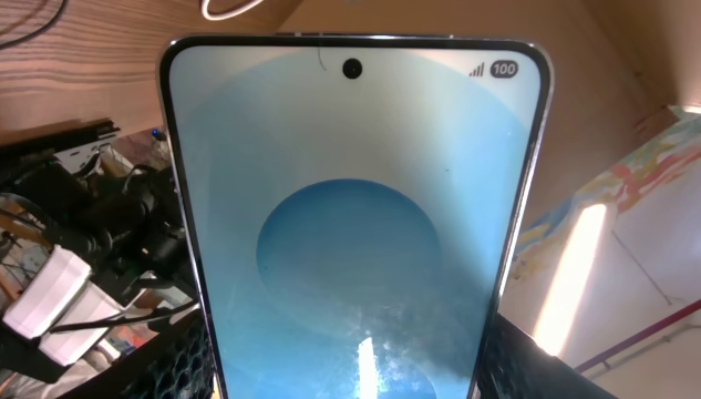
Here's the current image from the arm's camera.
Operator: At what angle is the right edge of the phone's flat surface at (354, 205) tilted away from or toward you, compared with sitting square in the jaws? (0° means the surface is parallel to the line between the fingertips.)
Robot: 0 degrees
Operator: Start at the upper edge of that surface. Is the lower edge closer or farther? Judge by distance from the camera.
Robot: farther
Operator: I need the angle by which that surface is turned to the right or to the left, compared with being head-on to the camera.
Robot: right by 1 degree
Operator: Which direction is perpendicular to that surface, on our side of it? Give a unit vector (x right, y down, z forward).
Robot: [0.01, 0.38, -0.93]
